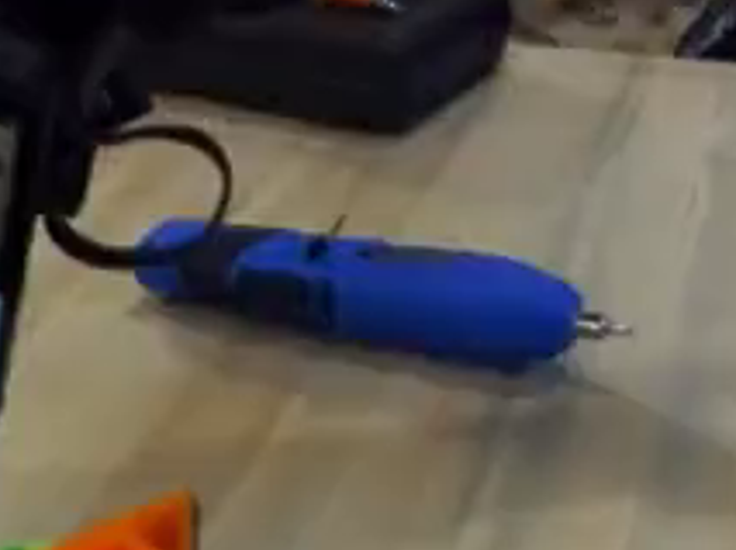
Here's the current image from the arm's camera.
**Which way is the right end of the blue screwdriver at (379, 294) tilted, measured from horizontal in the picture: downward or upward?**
downward

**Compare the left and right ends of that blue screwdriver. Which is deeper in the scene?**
the left end

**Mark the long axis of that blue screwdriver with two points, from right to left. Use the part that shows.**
(629, 334) and (140, 256)

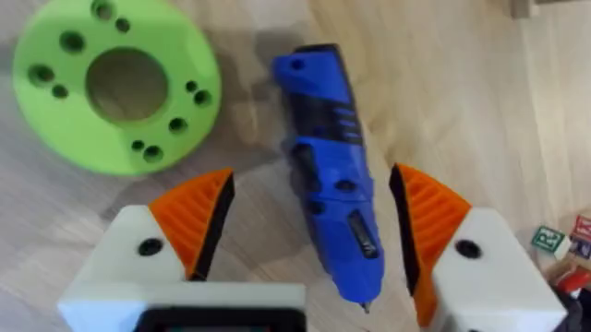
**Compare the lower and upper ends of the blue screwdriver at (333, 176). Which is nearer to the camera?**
the upper end

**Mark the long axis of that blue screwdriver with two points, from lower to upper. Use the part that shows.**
(362, 314) and (307, 45)

